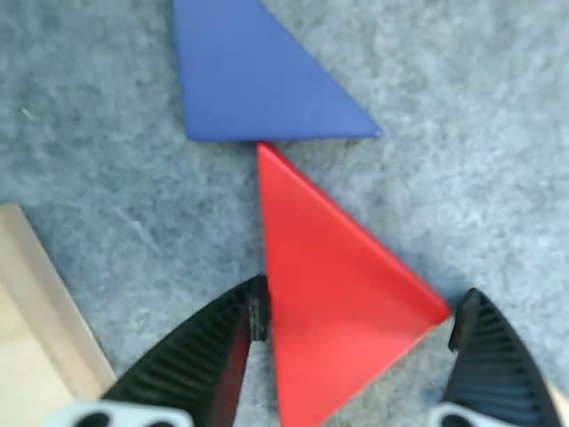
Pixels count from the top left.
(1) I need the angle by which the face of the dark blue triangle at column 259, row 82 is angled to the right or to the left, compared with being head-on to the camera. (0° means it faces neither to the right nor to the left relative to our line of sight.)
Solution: 7 deg left
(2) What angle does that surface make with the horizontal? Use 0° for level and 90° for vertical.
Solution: 0 deg
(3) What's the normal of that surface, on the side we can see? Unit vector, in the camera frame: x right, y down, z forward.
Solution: x=-0.07, y=0.26, z=-0.96
